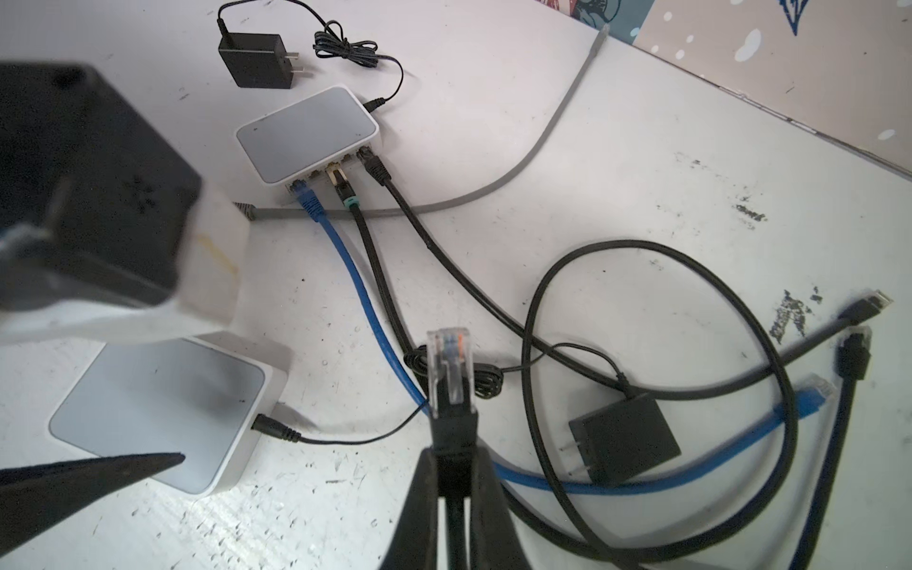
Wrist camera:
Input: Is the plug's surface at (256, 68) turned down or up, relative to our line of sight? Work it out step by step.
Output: Normal (right, down, forward): x=0.04, y=0.93, z=-0.37
Result: down
